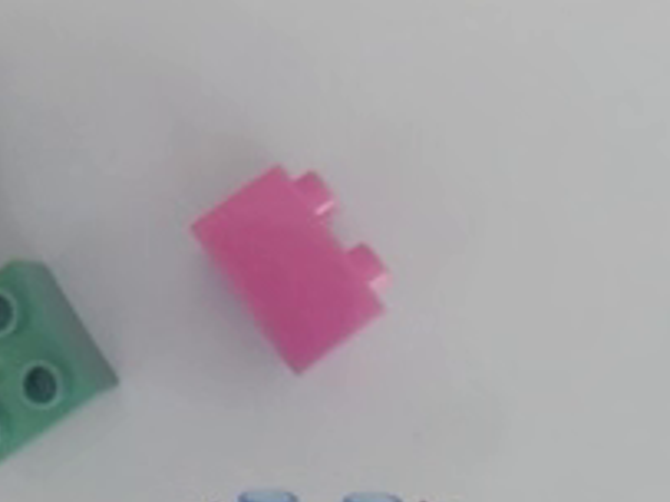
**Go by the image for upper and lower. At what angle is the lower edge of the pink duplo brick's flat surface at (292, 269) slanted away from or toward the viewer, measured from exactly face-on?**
4 degrees toward

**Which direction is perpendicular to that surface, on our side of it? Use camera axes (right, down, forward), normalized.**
(0.04, -0.09, -0.99)

